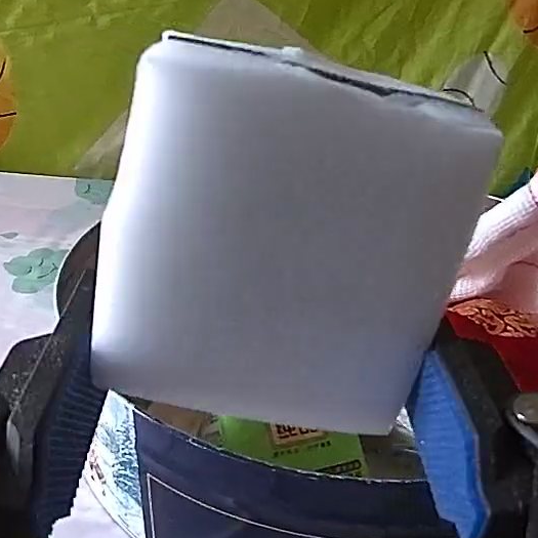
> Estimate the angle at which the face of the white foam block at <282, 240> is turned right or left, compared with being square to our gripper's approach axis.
Left by 3 degrees.
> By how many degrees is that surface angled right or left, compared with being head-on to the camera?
0 degrees.
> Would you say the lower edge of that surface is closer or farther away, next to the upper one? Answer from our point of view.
Farther away.
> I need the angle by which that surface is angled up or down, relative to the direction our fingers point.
Up by 4 degrees.
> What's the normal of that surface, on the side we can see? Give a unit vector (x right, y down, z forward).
x=-0.02, y=0.41, z=-0.91
